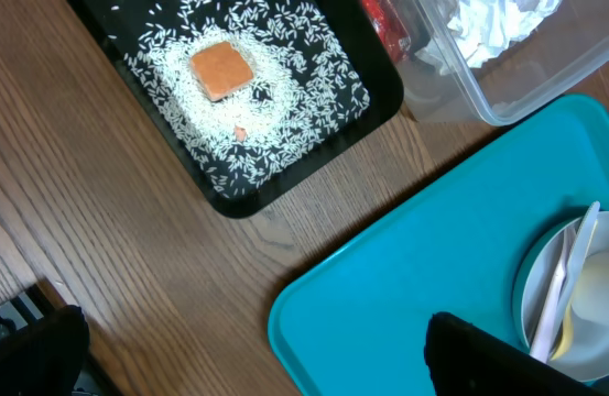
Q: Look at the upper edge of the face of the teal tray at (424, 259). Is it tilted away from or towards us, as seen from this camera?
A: Towards
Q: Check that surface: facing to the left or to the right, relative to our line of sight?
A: Right
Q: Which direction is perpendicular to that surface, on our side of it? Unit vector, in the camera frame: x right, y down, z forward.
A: x=0.29, y=0.10, z=-0.95
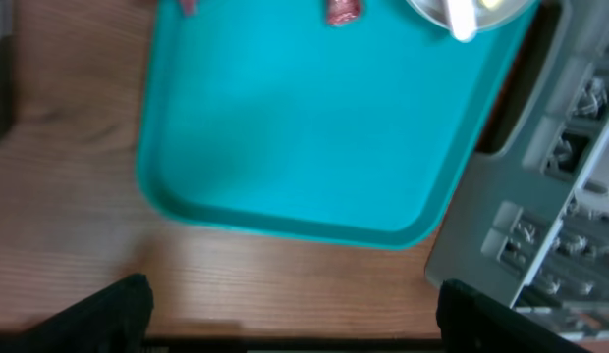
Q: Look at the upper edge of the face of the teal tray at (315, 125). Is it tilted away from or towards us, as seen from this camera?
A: Towards
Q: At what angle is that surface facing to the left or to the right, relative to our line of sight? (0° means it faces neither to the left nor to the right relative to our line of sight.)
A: 20 deg right
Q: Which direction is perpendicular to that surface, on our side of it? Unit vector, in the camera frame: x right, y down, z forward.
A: x=0.30, y=0.34, z=-0.89
